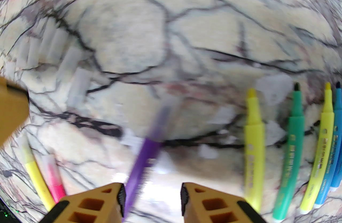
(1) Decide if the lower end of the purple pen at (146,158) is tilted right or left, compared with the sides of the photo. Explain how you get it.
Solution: Ends: lower (120,219); upper (172,94)
Result: Left
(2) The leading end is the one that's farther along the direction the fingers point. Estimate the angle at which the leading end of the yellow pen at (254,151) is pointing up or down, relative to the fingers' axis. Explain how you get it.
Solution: Ends: upper (249,88); lower (250,213)
Axis, lower to upper (right, down, forward): [-0.09, -0.99, 0.05]
Fingers: [-0.08, -0.57, 0.82]
Result: 52° up
